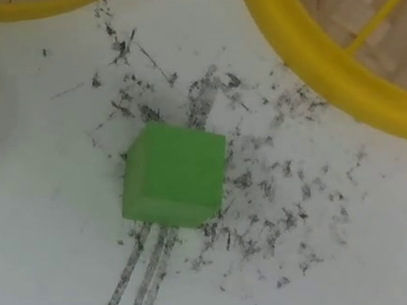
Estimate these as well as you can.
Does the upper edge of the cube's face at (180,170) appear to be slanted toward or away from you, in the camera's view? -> away from me
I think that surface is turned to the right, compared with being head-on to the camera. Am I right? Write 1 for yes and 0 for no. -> 1
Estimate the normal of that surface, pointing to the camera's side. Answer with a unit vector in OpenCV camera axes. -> [0.28, -0.31, -0.91]
